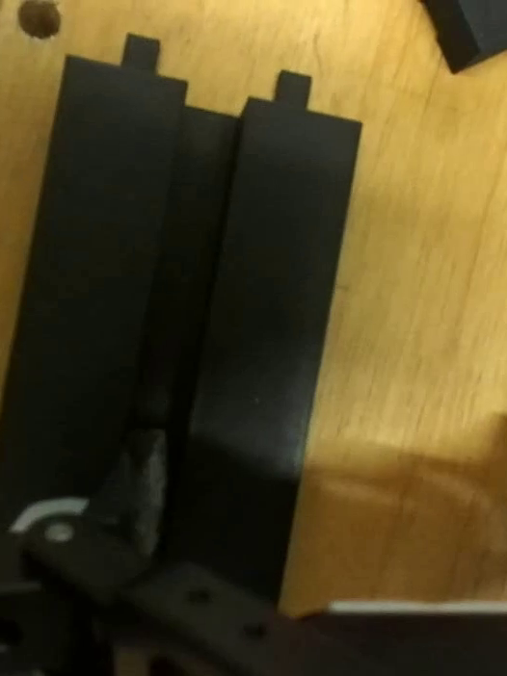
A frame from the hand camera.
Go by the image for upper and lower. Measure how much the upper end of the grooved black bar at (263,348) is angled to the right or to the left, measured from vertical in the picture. 10° to the right
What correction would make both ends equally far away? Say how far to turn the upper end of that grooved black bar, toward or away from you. Turn it 3° toward me
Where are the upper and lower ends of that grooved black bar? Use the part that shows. (306,106) and (220,588)
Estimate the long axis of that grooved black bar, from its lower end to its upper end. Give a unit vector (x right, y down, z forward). (0.18, -0.98, 0.05)
